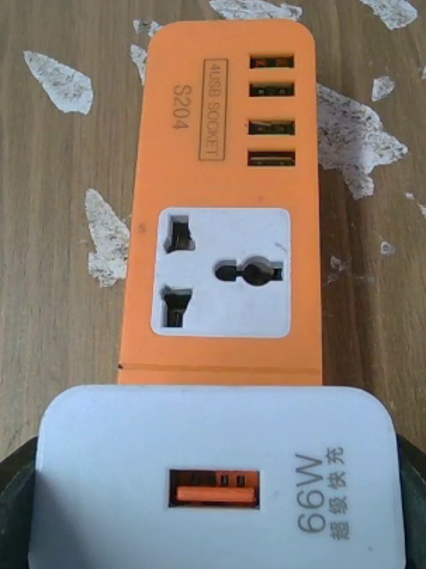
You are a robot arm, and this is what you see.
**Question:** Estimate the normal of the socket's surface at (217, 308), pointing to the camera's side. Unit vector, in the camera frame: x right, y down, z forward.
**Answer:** (-0.09, -0.29, -0.95)

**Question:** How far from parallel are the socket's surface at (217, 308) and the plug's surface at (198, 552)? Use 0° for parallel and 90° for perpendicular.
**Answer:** 4°

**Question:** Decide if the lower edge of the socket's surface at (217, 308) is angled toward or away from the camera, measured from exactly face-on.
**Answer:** Toward

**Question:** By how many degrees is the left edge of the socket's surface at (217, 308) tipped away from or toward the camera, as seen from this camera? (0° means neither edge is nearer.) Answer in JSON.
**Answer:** {"direction": "away", "degrees": 5}

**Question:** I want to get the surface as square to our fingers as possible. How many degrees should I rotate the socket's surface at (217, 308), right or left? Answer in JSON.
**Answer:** {"turn": "right", "degrees": 6}

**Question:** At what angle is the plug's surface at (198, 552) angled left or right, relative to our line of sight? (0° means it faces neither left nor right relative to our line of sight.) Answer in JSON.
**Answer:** {"direction": "left", "degrees": 4}

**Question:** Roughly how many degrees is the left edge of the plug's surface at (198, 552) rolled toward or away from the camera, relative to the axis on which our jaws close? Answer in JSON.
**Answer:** {"direction": "away", "degrees": 2}

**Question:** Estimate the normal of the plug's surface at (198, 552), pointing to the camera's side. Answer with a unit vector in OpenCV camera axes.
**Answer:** (-0.05, -0.23, -0.97)

